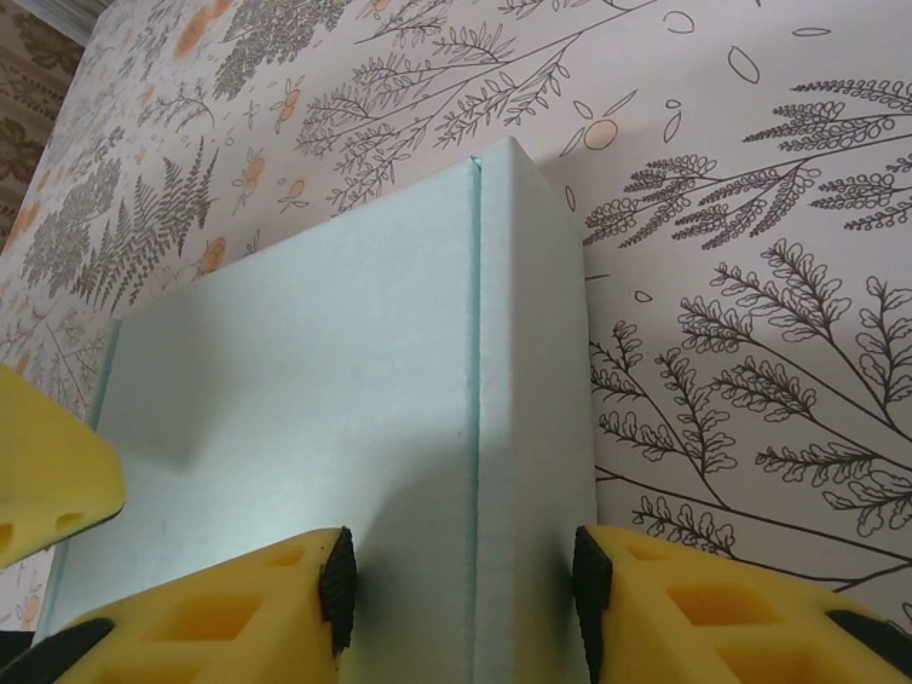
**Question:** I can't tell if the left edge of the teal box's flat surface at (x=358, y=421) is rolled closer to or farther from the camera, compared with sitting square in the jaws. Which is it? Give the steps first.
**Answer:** Normal (right, down, forward): (-0.56, -0.28, -0.78)
Line between the fingertips: (1.00, -0.02, -0.01)
Result: farther from the camera

